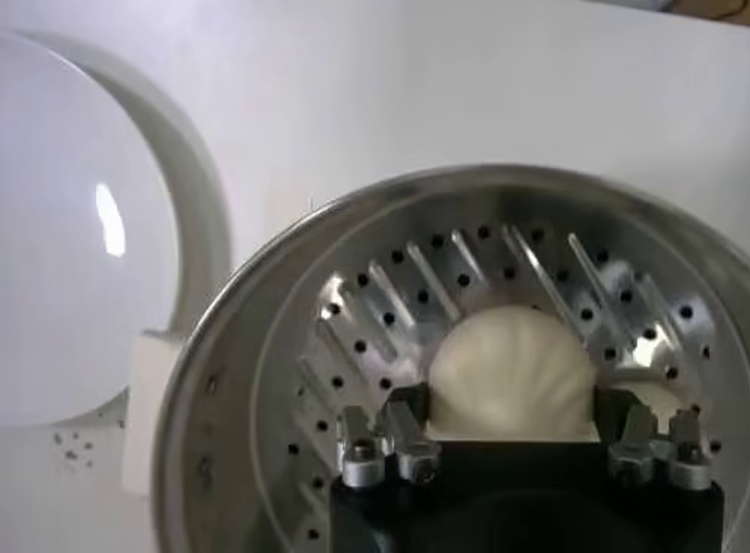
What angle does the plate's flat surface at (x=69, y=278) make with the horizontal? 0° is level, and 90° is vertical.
3°

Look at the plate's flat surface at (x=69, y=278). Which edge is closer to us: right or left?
right

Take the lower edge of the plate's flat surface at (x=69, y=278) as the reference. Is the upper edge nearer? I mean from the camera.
yep

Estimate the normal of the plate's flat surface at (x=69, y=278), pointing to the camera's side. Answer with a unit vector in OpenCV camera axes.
(-0.30, 0.14, -0.94)

